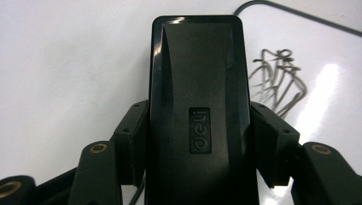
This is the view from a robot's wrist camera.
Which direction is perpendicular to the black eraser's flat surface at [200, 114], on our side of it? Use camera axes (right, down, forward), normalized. (0.00, -0.27, -0.96)
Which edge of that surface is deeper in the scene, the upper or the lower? The upper edge.
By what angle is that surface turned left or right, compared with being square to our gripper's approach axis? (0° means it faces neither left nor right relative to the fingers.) 0°.
